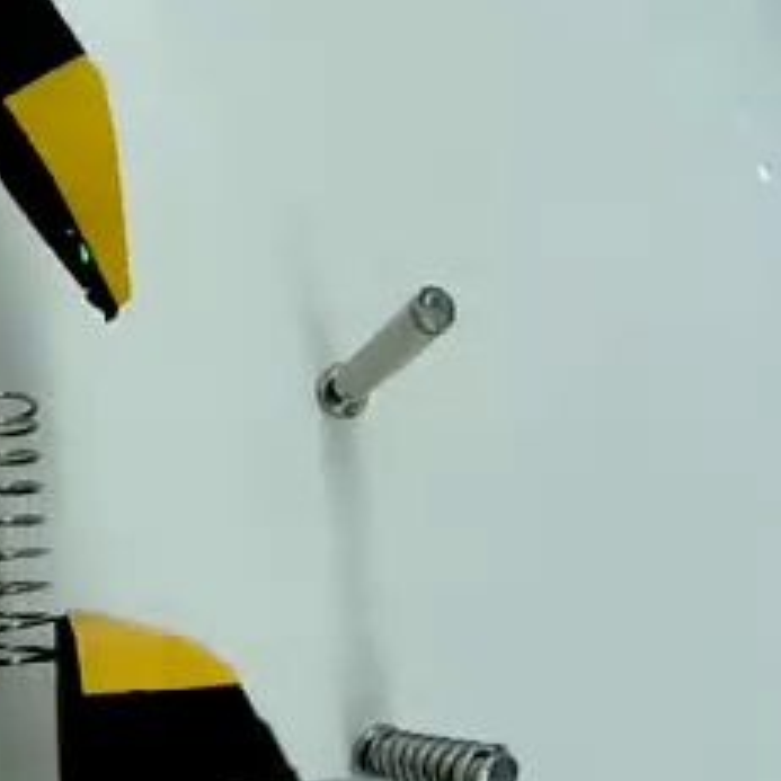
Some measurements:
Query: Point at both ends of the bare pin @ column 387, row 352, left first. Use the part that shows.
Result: column 322, row 407 and column 450, row 295
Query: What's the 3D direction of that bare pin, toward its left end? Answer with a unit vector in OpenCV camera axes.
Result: [-0.45, 0.32, 0.83]
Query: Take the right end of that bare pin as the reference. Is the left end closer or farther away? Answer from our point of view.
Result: Farther away
